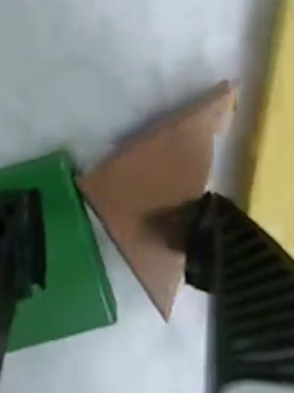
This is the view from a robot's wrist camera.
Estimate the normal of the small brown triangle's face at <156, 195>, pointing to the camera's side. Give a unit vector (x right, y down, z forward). (0.02, 0.32, -0.95)
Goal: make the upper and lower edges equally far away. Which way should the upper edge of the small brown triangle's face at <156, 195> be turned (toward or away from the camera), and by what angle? Turn it away from the camera by 19°
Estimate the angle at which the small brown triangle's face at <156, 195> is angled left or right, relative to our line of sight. Right by 2°
